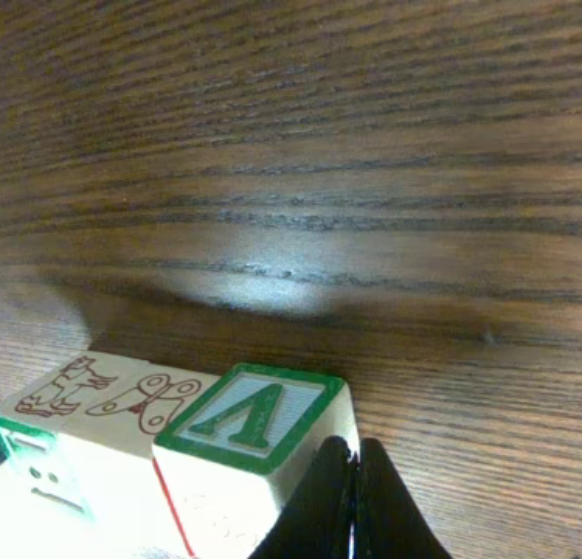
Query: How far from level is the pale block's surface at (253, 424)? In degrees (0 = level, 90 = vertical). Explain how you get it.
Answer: Normal (right, down, forward): x=-0.16, y=-0.91, z=-0.38
Up: x=-0.53, y=0.40, z=-0.75
Result: 90 degrees
